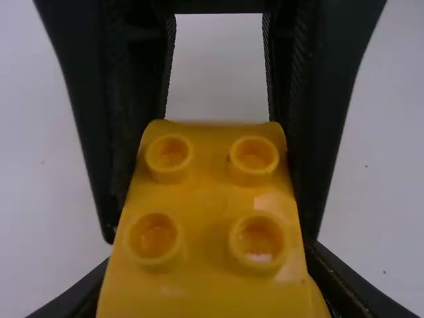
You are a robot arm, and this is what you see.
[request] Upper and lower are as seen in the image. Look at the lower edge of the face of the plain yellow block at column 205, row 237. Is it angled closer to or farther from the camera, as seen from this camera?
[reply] closer to the camera
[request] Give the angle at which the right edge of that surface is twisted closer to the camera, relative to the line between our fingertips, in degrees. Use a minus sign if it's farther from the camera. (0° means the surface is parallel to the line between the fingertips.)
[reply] 1
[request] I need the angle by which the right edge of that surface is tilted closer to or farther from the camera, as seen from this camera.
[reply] 4 degrees closer to the camera
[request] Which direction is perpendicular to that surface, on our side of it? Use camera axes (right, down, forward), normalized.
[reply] (-0.04, -0.52, -0.86)
